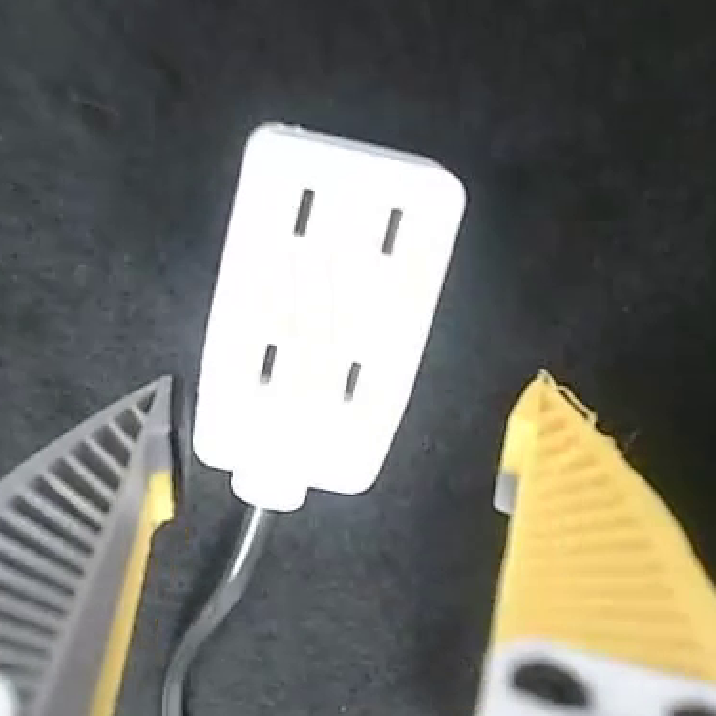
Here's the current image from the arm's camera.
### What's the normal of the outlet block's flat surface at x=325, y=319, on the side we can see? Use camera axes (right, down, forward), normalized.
(0.04, 0.40, -0.91)

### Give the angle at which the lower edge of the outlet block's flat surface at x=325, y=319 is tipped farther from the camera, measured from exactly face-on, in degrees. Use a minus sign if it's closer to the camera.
21

